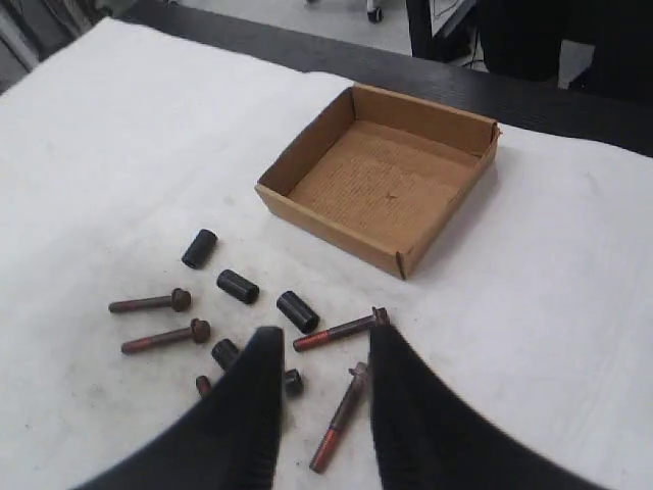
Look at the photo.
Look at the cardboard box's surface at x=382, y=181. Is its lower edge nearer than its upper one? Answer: yes
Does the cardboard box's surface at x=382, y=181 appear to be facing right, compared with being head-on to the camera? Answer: no
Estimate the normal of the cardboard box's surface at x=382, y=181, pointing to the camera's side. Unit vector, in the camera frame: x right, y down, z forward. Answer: x=-0.22, y=-0.55, z=-0.80
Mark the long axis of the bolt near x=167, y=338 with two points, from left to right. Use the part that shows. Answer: x=121, y=349 and x=210, y=327
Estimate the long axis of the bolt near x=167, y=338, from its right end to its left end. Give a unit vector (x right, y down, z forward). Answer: x=-0.95, y=0.25, z=0.17
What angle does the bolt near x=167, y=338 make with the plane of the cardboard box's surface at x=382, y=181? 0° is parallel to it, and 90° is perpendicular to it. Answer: 4 degrees
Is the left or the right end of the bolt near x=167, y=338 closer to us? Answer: right
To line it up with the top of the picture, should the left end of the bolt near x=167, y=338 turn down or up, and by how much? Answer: turn it 14 degrees up
